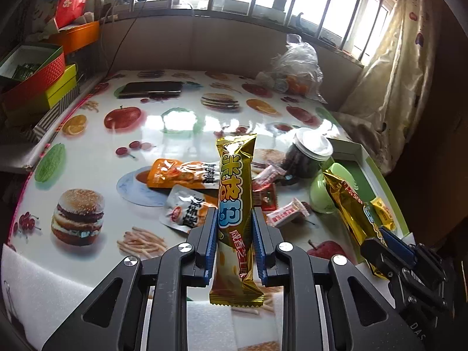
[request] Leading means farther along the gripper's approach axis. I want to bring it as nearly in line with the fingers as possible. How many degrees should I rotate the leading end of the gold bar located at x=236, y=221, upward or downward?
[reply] turn it 46° down
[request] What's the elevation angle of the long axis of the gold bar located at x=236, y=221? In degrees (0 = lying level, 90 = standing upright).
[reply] 13°
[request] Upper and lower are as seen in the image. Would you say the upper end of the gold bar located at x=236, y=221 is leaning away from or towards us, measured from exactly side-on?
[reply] away
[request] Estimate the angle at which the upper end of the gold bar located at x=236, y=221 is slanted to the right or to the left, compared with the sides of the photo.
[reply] 0°
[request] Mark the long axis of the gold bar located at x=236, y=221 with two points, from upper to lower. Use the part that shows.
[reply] x=236, y=133 and x=235, y=307
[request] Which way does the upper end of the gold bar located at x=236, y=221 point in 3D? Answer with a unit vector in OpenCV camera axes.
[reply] [0.01, -0.89, 0.45]
